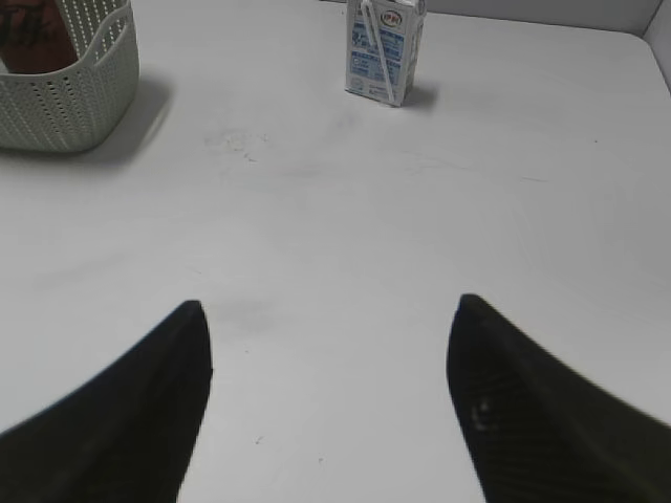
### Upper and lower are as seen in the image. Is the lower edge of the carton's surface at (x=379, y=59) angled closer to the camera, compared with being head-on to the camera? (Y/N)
N

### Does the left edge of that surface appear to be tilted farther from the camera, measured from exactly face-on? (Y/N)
Y

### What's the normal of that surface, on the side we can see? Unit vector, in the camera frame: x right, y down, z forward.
[-0.47, 0.71, -0.52]

